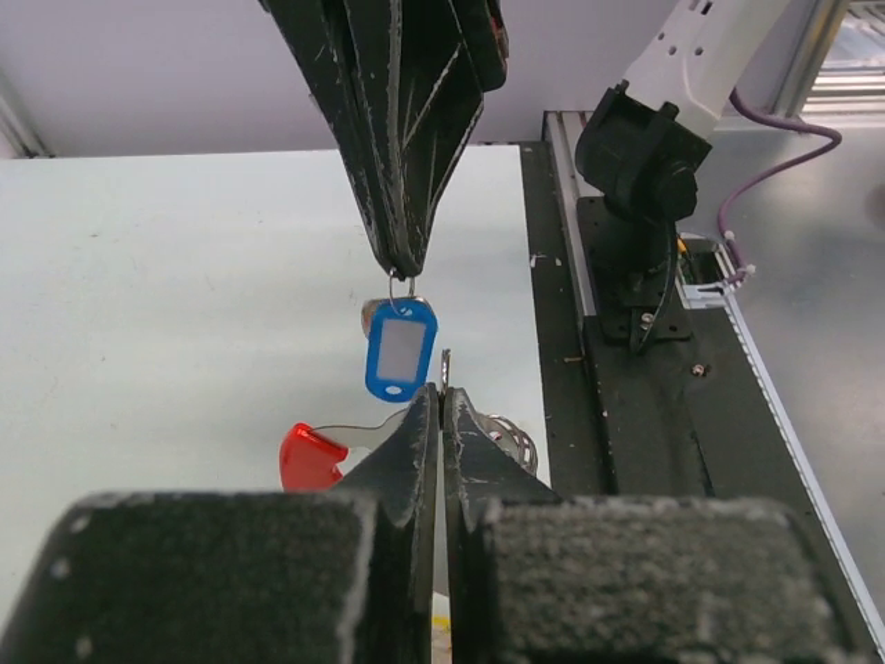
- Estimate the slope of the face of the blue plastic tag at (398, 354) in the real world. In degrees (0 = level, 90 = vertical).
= 65°
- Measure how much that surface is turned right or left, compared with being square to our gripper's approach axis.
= 1° right
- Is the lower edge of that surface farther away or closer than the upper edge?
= farther away
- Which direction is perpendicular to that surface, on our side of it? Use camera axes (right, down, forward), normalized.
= (0.01, 0.36, -0.93)
